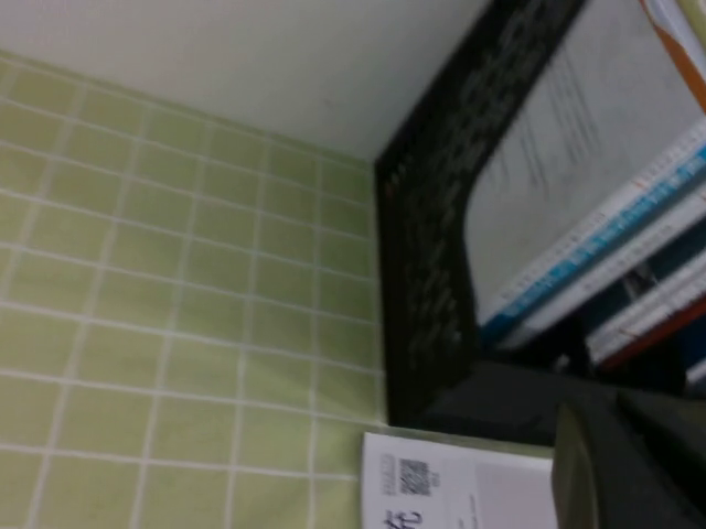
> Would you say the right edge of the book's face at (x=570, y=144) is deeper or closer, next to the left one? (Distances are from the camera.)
Closer.
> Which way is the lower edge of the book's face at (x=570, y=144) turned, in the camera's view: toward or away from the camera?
Toward.
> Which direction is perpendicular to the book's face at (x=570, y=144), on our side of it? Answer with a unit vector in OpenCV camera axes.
(-0.89, -0.25, -0.38)
